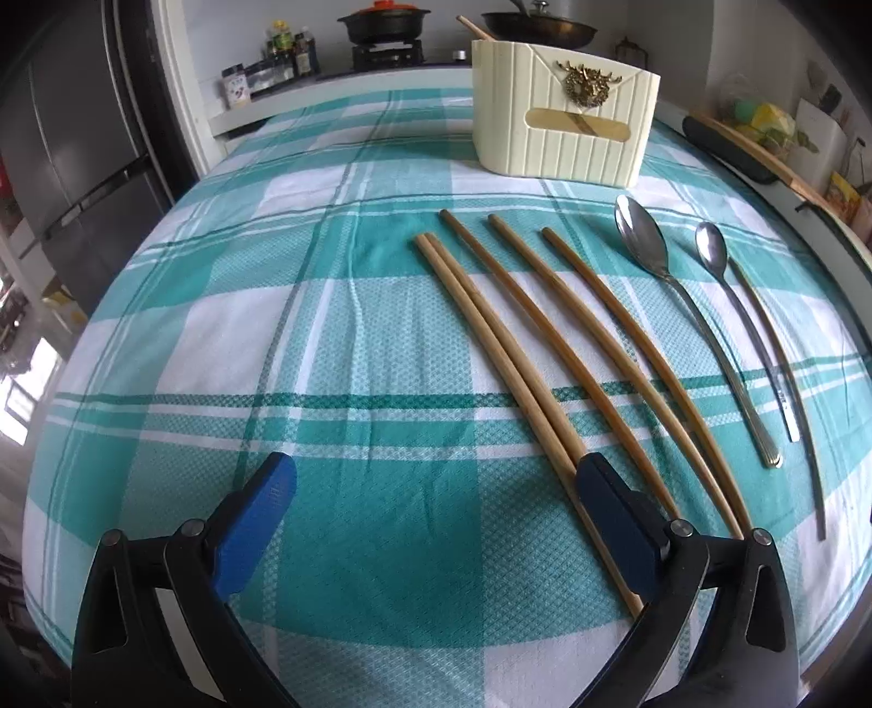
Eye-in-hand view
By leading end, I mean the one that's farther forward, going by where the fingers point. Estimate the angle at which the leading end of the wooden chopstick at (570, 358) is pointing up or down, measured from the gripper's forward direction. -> up by 38°
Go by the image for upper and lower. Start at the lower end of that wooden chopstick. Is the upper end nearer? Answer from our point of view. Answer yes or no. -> no
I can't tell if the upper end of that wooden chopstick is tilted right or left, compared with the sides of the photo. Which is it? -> left
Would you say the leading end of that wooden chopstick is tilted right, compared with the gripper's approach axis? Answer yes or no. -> no
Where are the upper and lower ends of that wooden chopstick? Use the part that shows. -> (441, 210) and (675, 519)
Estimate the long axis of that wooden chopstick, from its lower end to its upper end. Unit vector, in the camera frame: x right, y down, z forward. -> (-0.40, -0.73, 0.56)
